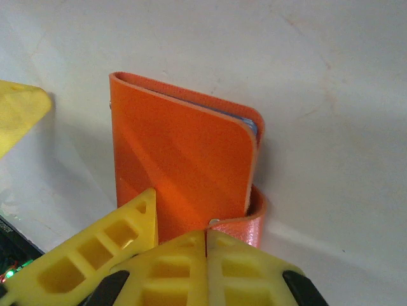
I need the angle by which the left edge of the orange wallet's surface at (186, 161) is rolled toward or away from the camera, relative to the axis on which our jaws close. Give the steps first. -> Normal (right, down, forward): [-0.50, 0.31, -0.80]
Line between the fingertips: [1.00, 0.01, 0.00]
Result: away from the camera by 30 degrees
